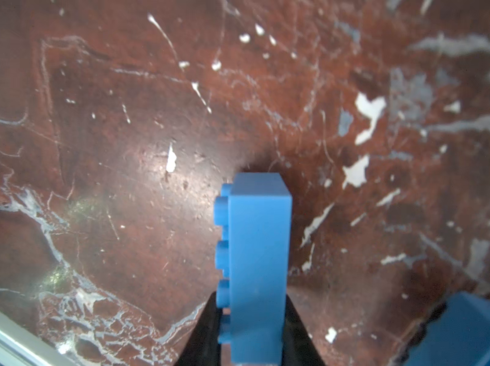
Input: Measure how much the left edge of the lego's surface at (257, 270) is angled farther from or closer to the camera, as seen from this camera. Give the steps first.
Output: Normal (right, down, forward): (-0.01, 0.25, -0.97)
Result: closer to the camera by 3°
